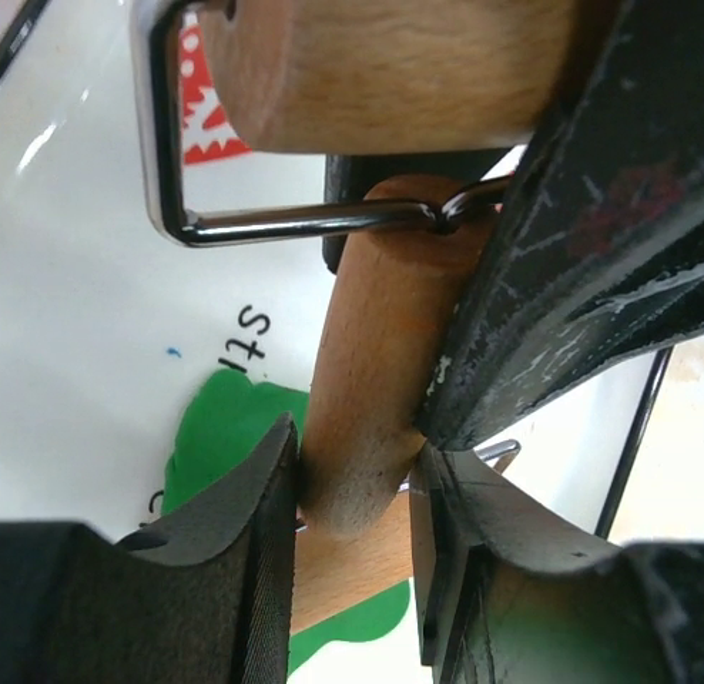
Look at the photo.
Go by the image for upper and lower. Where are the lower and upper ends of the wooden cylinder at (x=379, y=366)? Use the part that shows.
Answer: (x=336, y=537) and (x=422, y=199)
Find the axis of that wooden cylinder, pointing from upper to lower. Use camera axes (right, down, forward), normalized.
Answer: x=-0.13, y=0.68, z=0.72
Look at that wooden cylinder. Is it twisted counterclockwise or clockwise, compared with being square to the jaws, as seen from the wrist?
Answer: CW
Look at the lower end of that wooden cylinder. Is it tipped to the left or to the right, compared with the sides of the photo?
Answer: Left
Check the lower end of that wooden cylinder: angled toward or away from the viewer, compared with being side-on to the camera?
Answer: Away
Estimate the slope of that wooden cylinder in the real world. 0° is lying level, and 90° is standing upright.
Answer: 49°
